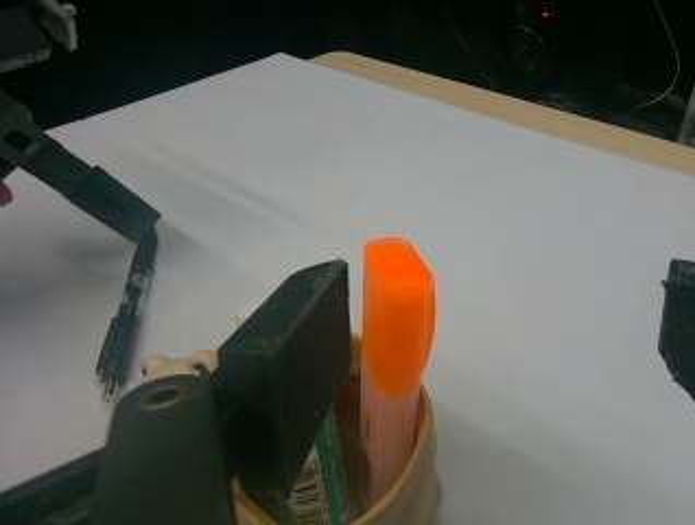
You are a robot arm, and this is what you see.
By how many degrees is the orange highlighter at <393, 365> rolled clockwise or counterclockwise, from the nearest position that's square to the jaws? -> 7° clockwise
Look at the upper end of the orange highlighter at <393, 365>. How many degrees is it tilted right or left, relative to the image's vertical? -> 5° right
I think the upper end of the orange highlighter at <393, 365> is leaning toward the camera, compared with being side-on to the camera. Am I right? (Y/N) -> Y
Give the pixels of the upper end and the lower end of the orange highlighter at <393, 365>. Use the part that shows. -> <403, 239> and <382, 506>
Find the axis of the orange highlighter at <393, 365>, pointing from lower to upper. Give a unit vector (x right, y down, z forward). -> x=0.01, y=-0.85, z=-0.52
